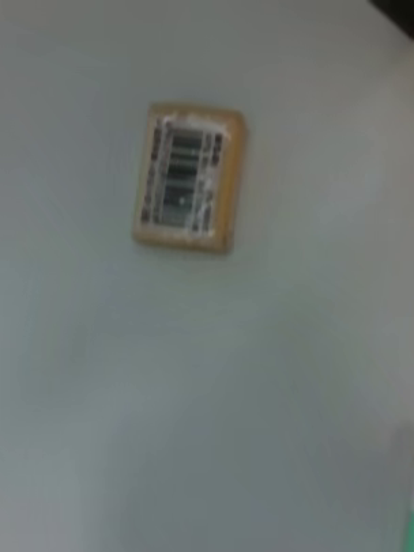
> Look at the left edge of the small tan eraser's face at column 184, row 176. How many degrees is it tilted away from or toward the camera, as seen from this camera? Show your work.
Normal (right, down, forward): (-0.08, -0.07, -0.99)
Result: away by 6 degrees
